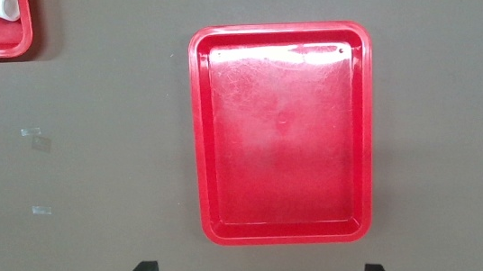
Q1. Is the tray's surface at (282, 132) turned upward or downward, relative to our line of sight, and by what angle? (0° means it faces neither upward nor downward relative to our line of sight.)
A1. 7 degrees down

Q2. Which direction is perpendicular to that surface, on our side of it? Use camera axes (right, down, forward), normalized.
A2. (-0.14, 0.13, -0.98)

